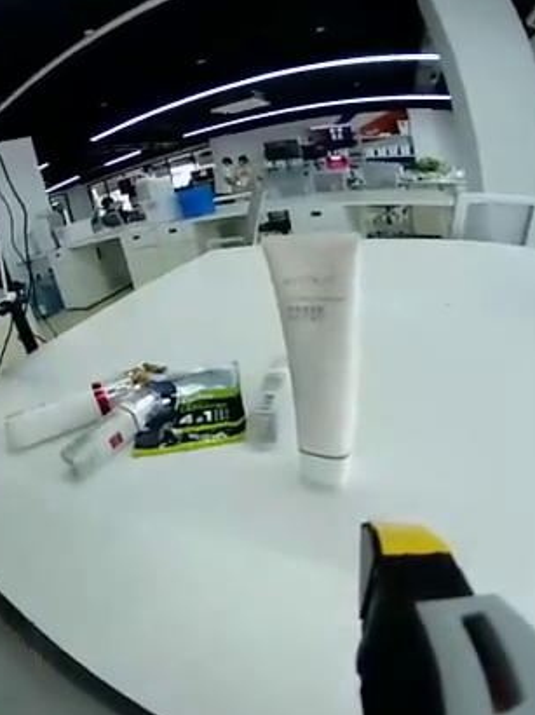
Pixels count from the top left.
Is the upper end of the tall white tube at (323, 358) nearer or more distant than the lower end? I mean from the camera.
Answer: nearer
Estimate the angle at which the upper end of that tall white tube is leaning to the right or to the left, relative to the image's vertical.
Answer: left by 4°
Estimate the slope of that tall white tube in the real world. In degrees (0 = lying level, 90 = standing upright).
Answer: 86°
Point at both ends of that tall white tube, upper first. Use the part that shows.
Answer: (308, 232) and (325, 485)
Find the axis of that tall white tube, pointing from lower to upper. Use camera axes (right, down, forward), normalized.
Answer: (-0.13, -0.91, -0.40)
